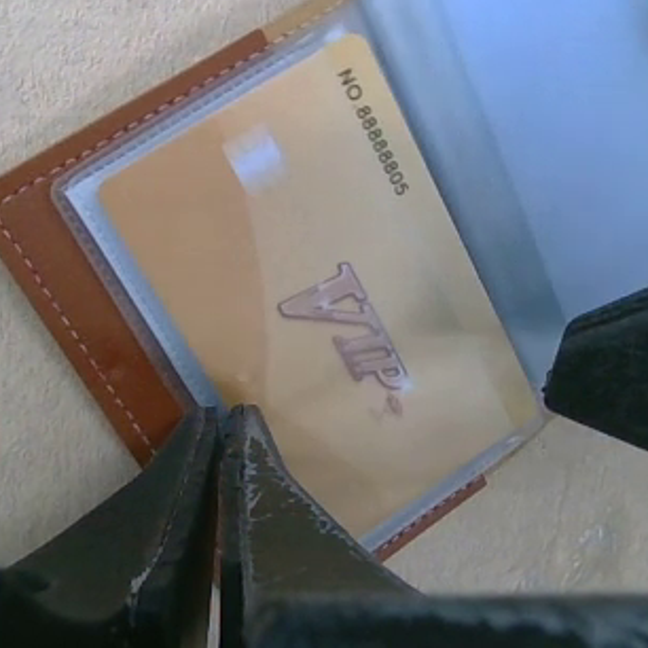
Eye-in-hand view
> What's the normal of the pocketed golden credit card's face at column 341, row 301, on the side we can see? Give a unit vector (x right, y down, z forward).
(0.36, 0.15, -0.92)
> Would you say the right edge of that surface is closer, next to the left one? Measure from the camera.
No
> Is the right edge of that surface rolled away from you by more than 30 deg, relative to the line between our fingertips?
No
